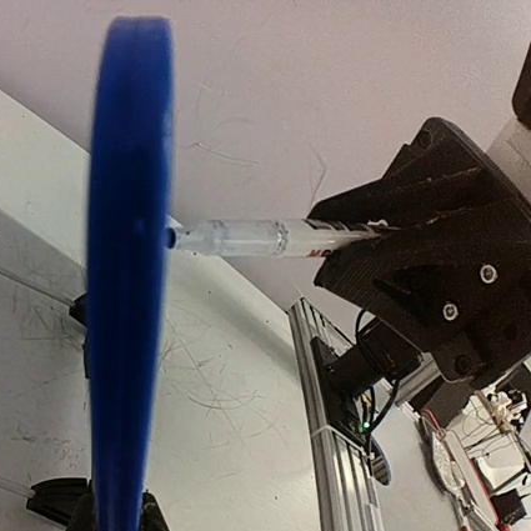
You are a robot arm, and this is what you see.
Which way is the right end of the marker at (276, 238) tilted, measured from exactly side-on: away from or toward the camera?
away

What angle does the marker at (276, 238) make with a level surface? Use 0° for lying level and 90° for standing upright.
28°

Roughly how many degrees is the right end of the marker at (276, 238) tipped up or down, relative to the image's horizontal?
2° up

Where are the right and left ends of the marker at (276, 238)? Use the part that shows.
(386, 235) and (166, 243)

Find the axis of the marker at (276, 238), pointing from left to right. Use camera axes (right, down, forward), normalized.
x=0.83, y=-0.06, z=0.55

